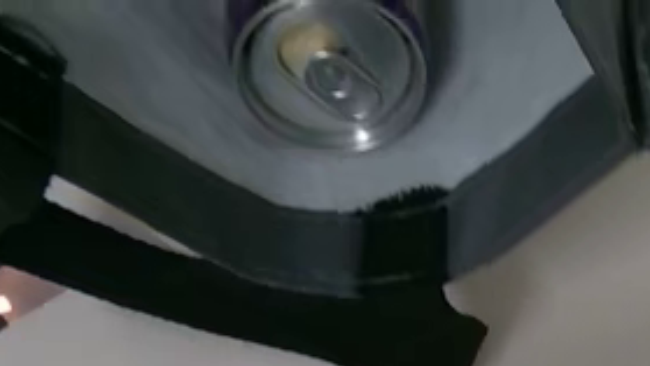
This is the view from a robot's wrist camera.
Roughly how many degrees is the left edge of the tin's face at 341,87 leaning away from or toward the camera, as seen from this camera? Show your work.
Normal (right, down, forward): [0.08, 0.62, -0.78]
Result: 6° toward.
